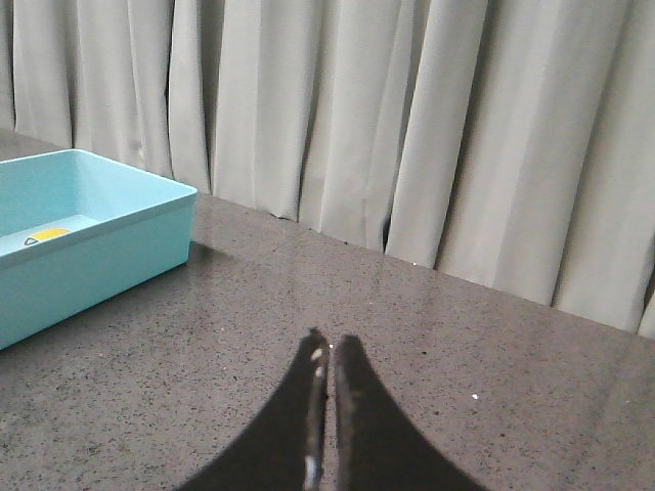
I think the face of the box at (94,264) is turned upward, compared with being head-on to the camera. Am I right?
No
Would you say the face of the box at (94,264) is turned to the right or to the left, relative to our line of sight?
Right
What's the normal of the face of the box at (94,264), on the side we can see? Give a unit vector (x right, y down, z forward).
[0.85, 0.39, -0.35]
